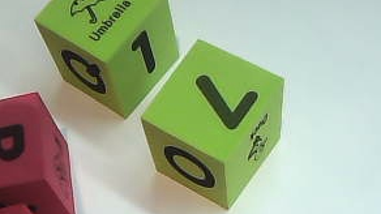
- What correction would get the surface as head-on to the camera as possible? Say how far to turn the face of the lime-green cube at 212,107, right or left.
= turn it right by 6 deg
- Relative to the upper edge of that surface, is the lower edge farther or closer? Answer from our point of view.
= closer
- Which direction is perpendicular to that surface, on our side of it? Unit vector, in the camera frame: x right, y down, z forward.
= (-0.11, -0.56, -0.82)
